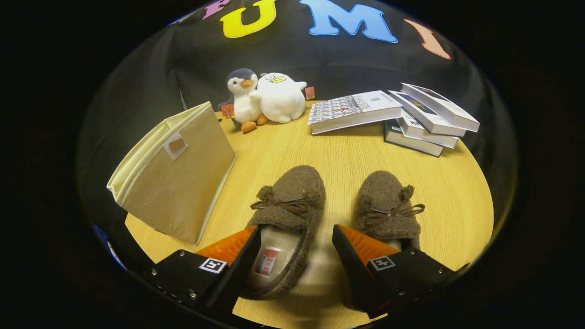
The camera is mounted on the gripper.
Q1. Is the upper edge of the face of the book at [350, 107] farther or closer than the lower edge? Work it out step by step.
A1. Normal (right, down, forward): (-0.43, -0.68, -0.59)
Result: farther

